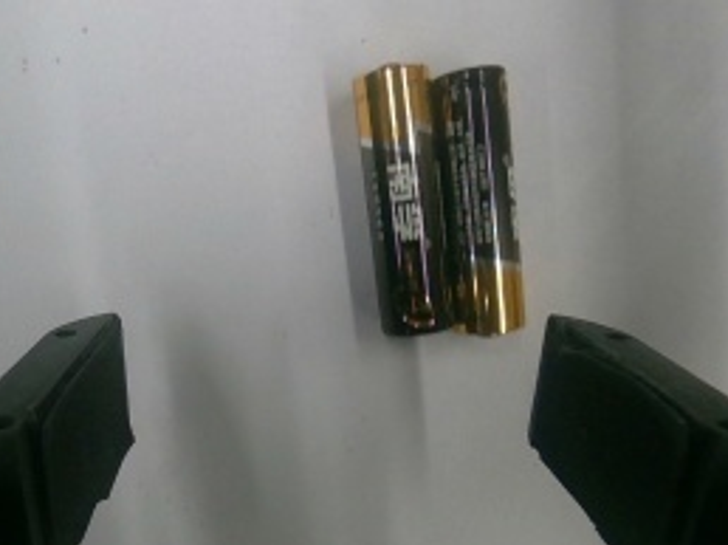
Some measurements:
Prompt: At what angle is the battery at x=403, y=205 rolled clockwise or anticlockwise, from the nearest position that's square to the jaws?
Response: 6° anticlockwise

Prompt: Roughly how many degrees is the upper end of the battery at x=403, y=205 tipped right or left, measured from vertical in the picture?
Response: 4° left

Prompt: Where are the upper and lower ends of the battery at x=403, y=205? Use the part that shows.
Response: x=392, y=65 and x=413, y=334

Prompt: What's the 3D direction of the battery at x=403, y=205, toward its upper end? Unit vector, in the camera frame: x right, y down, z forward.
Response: (-0.09, -0.99, -0.04)

